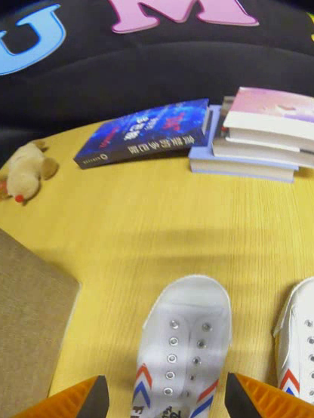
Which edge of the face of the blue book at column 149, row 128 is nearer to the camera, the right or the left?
Right.
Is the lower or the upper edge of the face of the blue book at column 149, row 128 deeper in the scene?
Upper.
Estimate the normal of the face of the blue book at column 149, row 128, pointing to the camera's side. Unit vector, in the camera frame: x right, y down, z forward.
(-0.38, -0.64, -0.67)
